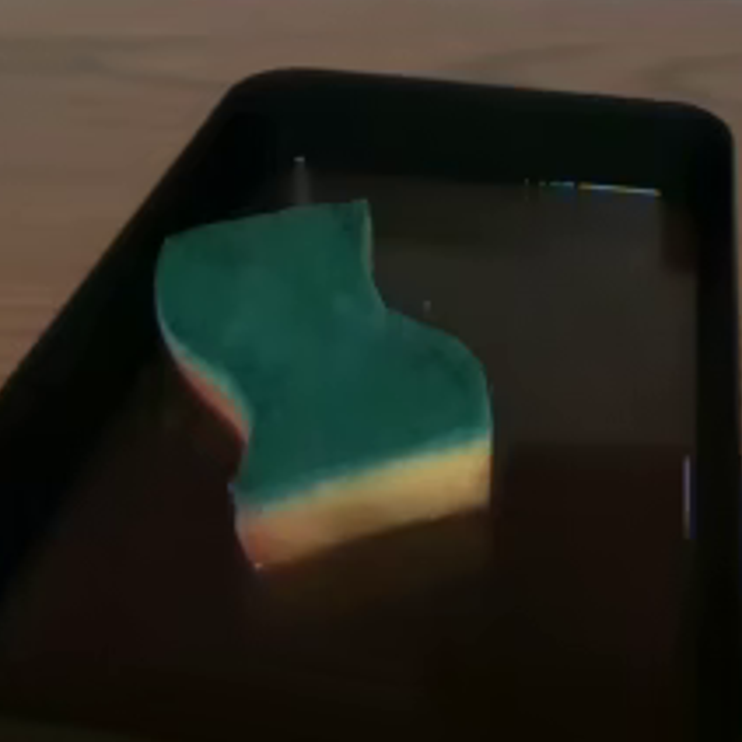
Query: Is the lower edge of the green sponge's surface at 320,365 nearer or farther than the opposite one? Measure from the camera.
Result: nearer
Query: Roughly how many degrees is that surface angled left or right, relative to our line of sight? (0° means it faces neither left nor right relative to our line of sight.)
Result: left by 7 deg
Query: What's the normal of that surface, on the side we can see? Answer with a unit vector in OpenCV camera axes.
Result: [-0.05, -0.72, -0.69]
